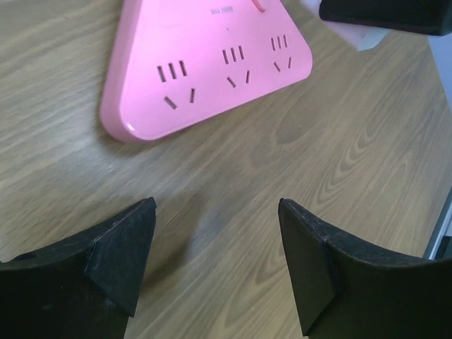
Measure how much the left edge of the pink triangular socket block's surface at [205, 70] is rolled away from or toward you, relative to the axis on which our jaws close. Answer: 34 degrees toward me
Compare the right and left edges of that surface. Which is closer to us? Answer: The left edge
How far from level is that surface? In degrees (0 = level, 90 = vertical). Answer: 11 degrees
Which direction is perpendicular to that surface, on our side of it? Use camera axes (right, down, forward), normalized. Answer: (0.55, 0.12, -0.82)
